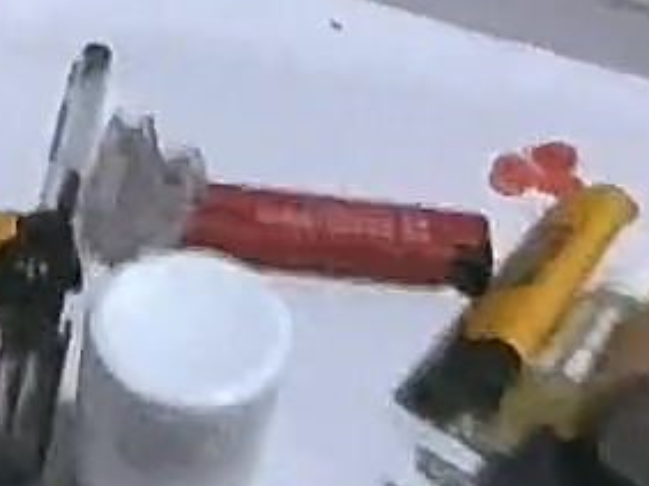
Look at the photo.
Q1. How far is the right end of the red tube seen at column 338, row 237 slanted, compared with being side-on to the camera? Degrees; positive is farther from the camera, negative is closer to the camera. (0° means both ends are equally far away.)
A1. 7

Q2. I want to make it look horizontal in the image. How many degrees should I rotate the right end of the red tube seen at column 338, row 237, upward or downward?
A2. Turn it up by 7°.

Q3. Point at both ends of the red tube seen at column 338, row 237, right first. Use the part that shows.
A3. column 492, row 256 and column 185, row 216

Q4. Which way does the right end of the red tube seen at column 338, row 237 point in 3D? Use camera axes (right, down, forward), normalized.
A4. x=0.98, y=0.14, z=0.12

